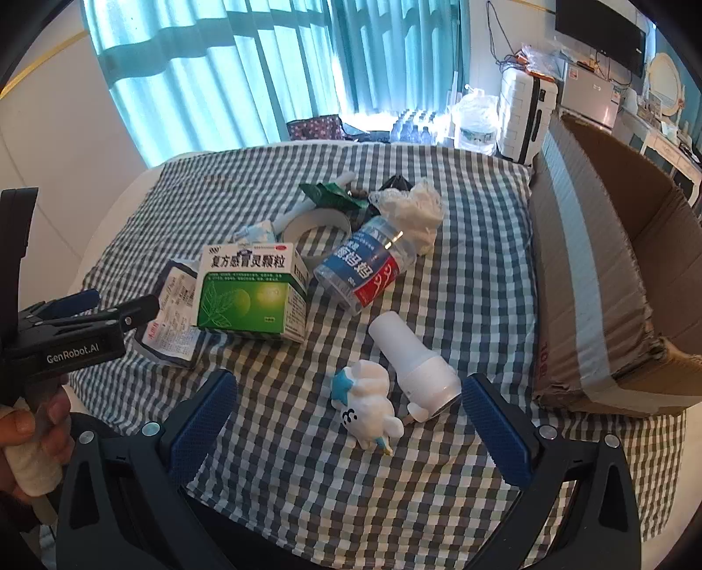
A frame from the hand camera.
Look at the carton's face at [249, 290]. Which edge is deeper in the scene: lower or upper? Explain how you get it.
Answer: Normal (right, down, forward): [-0.03, -0.27, -0.96]
Result: The upper edge
